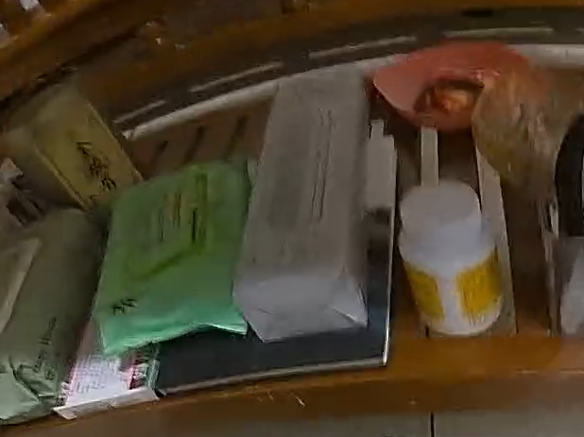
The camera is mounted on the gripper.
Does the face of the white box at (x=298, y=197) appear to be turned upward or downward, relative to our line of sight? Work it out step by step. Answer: Normal (right, down, forward): (-0.31, -0.72, -0.62)
Result: up
